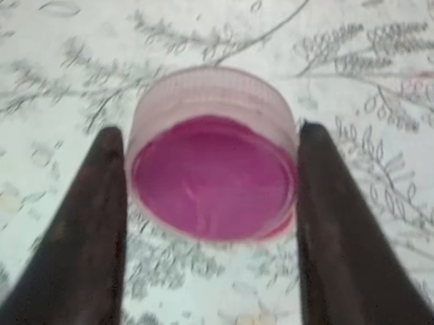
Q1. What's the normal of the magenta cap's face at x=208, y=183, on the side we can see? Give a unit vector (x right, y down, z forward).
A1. (-0.07, 0.71, -0.70)

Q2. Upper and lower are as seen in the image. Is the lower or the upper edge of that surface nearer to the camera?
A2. Upper

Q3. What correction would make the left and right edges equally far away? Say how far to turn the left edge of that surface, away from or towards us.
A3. Turn it 7 degrees towards us

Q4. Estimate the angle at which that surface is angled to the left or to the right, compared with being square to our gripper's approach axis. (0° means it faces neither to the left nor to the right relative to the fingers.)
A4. 4 degrees left

